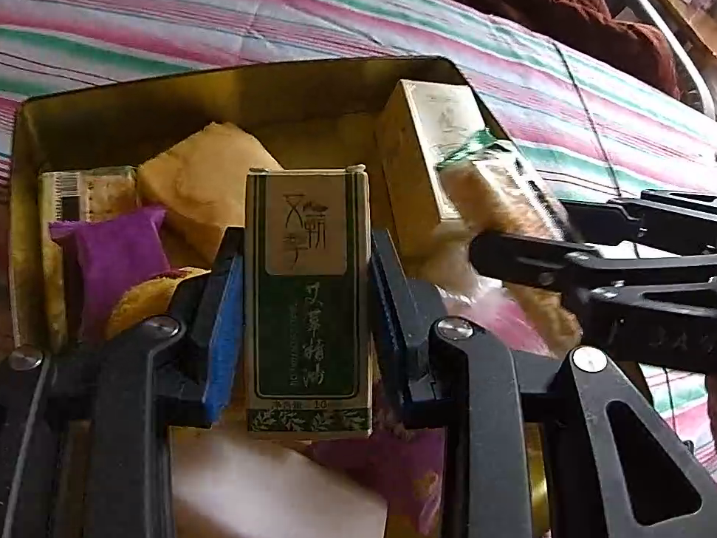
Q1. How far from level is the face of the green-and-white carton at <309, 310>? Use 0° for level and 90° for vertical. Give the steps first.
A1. Normal (right, down, forward): [0.08, -0.02, -1.00]
Up: [0.34, -0.38, -0.86]
Result: 27 degrees

